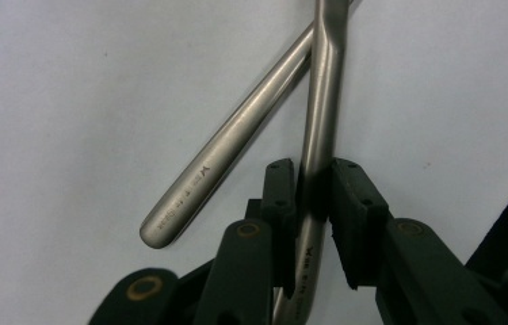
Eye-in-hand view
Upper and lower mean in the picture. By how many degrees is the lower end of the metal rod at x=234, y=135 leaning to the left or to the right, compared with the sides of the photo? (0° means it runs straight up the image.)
38 degrees left

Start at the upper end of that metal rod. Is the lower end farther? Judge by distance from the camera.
yes

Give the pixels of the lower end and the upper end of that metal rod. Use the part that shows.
x=149, y=245 and x=317, y=29

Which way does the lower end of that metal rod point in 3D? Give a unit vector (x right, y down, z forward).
(-0.61, 0.77, 0.16)

